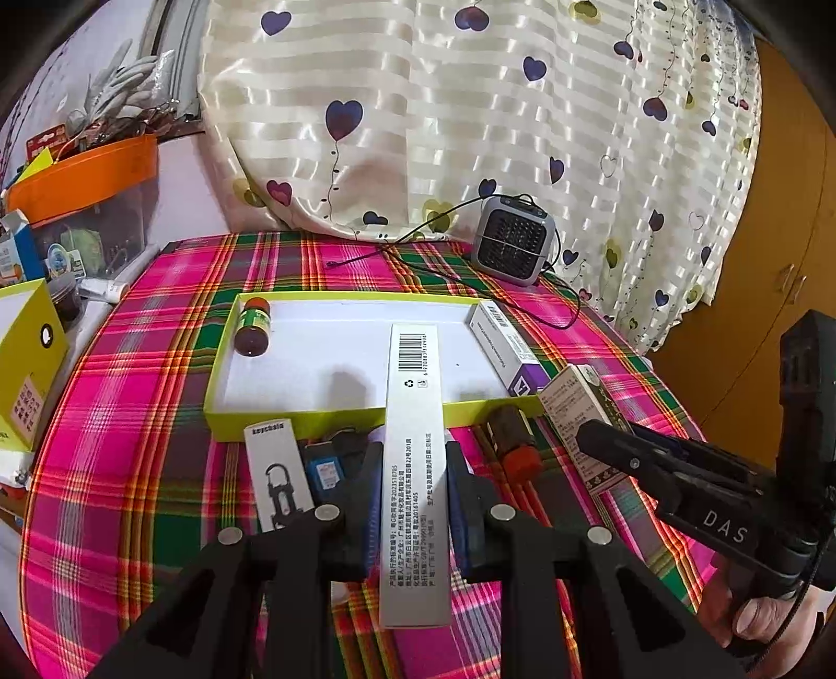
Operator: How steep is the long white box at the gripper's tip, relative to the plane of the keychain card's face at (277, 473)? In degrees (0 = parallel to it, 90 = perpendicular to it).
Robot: 6°
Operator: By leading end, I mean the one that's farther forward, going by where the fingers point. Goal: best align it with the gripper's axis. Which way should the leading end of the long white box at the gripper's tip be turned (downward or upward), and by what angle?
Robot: Turn it down by 33°
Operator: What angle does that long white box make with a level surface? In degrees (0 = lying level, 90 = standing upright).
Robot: 7°
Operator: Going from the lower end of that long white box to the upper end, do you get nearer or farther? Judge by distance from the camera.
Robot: Farther
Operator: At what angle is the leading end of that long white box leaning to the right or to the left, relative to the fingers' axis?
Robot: 0°
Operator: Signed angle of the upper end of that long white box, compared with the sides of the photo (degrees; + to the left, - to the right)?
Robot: 1
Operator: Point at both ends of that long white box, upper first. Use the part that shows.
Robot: (414, 322) and (416, 628)
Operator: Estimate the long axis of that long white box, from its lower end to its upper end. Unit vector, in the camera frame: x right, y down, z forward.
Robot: [-0.01, -0.69, 0.72]
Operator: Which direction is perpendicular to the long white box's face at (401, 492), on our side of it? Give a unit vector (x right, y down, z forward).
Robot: [0.08, -0.72, -0.69]
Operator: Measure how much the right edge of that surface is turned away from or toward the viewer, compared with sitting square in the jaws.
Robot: Away by 3°
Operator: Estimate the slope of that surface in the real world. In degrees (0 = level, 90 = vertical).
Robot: 10°
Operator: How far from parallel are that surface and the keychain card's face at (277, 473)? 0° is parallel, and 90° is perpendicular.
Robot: 9°
